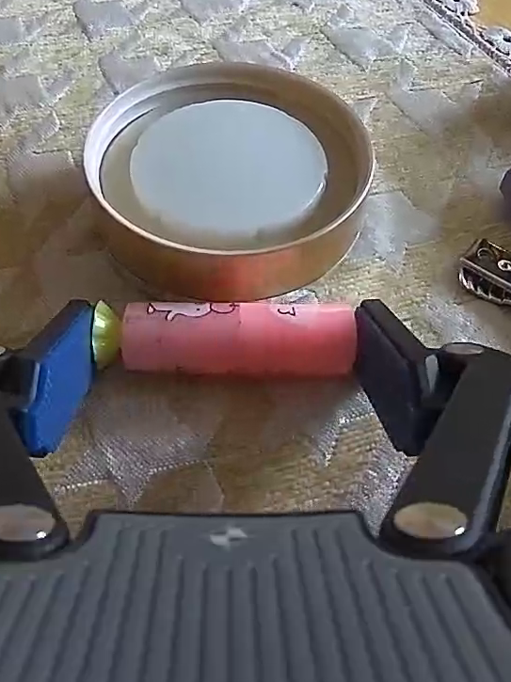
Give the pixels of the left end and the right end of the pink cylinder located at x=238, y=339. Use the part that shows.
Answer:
x=121, y=339 and x=356, y=337
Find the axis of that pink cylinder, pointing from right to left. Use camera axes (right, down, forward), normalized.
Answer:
(-1.00, 0.01, 0.07)
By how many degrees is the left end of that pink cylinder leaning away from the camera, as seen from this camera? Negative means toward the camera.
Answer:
6
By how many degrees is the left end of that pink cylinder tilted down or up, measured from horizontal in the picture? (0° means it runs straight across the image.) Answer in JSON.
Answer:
{"direction": "none", "degrees": 0}
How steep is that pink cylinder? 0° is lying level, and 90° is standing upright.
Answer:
6 deg.
